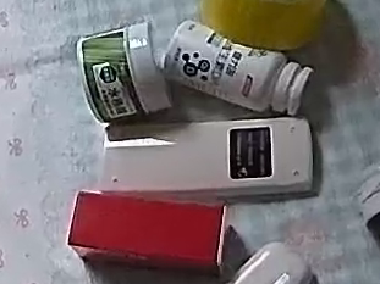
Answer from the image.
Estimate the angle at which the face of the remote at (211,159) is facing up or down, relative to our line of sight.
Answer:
up by 19 deg
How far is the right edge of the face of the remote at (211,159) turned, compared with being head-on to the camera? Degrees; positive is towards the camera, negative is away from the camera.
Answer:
9
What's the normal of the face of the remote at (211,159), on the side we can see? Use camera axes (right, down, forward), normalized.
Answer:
(-0.17, -0.34, -0.93)
